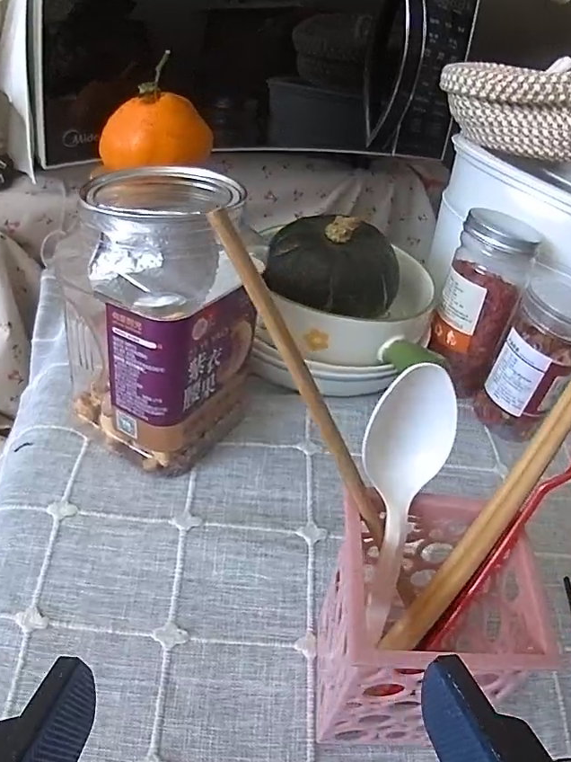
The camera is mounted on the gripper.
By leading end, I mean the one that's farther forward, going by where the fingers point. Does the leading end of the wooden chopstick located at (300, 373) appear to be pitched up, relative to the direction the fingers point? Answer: No
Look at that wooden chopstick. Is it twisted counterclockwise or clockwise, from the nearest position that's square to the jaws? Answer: Counterclockwise
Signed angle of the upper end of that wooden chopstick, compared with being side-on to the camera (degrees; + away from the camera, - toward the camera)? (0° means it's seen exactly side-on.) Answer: -22
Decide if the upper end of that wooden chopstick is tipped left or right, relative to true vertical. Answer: Left
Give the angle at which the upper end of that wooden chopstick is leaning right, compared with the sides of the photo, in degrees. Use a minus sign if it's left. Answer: -27
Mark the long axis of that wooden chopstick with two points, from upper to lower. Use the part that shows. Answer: (213, 210) and (381, 541)
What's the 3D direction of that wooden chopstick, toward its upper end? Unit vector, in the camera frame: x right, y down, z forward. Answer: (-0.43, -0.84, -0.33)
